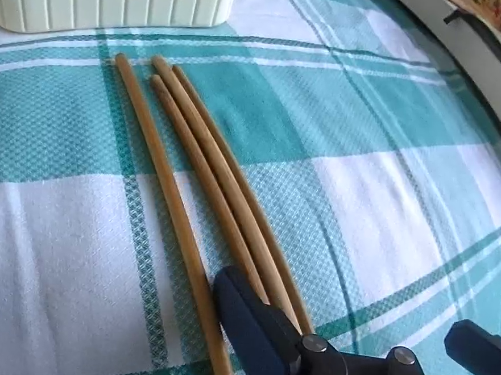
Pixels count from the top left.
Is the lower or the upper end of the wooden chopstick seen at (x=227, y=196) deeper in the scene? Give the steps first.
Ends: lower (x=289, y=338); upper (x=150, y=59)
Axis, upper to lower (right, down, forward): (0.46, 0.81, -0.37)
Result: upper
